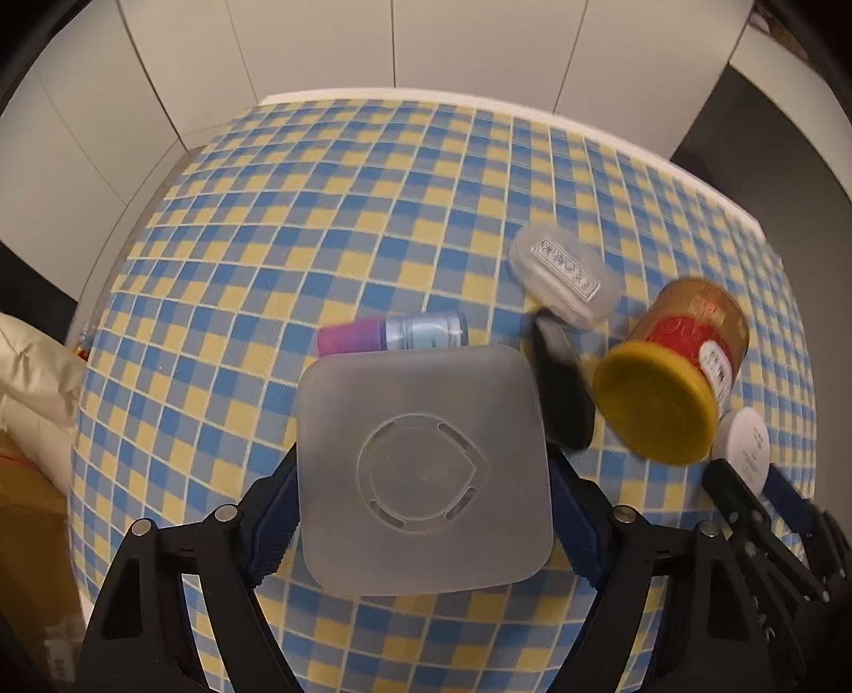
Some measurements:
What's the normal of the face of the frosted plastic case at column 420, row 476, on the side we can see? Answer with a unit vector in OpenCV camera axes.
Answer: [0.03, -0.33, -0.94]
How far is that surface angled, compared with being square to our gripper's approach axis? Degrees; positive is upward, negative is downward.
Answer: 32
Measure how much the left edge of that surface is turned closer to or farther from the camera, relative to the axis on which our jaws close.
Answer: 0 degrees.
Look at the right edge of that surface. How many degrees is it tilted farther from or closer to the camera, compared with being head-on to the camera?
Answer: 1 degree farther from the camera.
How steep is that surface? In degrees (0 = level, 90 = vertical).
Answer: 1 degree.
